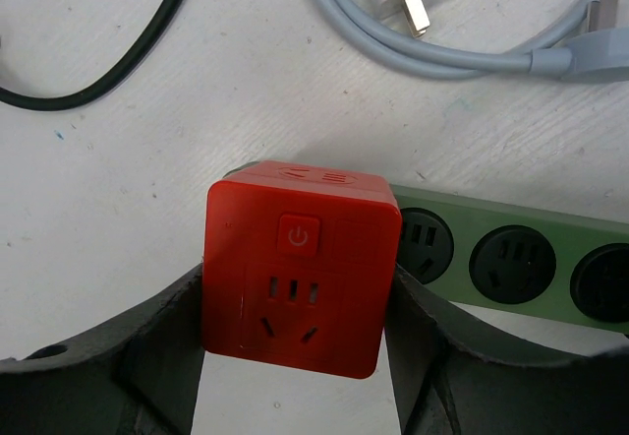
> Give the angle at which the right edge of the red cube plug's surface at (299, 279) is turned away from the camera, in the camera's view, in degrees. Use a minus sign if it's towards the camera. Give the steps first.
Normal (right, down, forward): x=-0.08, y=0.21, z=-0.97
Result: -7
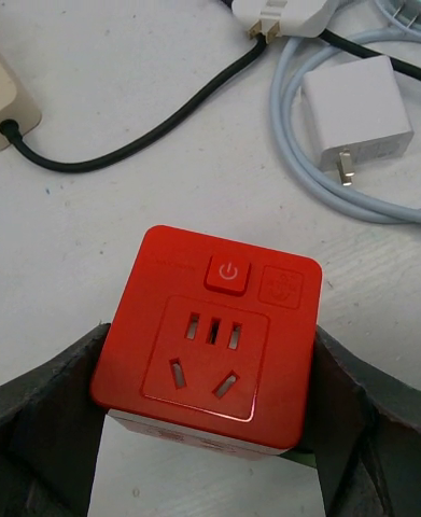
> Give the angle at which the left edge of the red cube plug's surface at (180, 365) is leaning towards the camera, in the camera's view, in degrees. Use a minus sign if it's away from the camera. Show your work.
Normal (right, down, forward): x=-0.02, y=-0.38, z=-0.93
Result: -5
